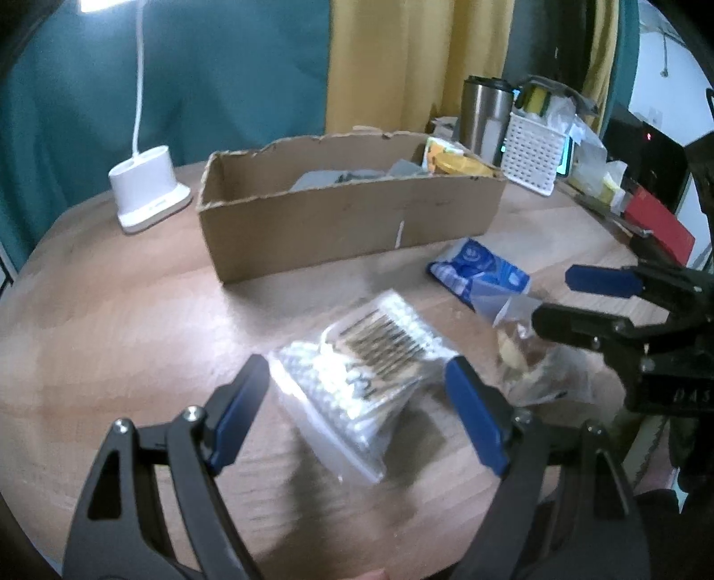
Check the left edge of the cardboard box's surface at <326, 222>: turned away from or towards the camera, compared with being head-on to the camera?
Towards the camera
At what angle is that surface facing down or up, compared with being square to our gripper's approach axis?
37° down
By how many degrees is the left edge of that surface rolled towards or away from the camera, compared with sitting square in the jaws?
19° towards the camera
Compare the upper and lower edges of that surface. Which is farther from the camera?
The lower edge
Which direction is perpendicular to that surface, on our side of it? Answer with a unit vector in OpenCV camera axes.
(0.33, 0.75, -0.57)
